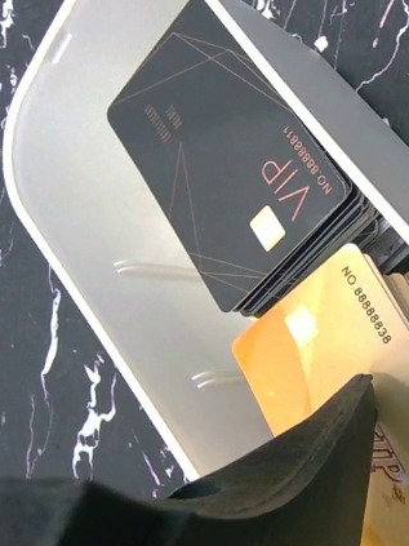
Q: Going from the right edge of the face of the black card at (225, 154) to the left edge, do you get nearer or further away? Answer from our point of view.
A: further away
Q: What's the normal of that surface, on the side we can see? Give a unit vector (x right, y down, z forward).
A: (-0.72, -0.02, -0.70)
